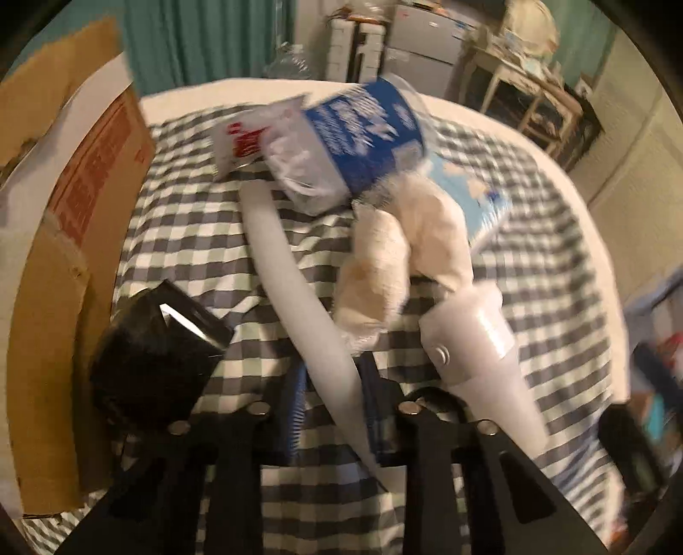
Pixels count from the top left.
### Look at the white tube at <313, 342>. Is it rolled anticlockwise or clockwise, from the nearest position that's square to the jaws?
Anticlockwise

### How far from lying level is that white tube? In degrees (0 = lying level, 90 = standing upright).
1°

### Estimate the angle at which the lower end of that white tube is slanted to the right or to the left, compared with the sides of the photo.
To the right by 25°

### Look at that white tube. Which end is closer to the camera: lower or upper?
The lower end

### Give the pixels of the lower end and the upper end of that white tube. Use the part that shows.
<391, 495> and <244, 183>

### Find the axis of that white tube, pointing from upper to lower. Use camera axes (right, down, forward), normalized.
(0.44, 0.81, -0.38)

